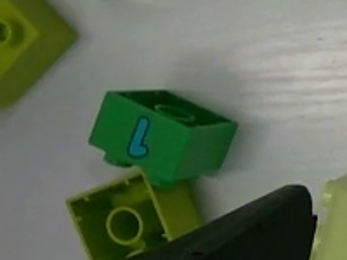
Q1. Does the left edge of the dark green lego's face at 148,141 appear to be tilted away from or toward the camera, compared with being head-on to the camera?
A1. away

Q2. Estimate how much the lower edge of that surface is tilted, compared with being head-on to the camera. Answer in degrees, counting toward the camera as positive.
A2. -6

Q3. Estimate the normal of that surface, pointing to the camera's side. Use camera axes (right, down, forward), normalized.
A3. (-0.52, 0.08, -0.85)

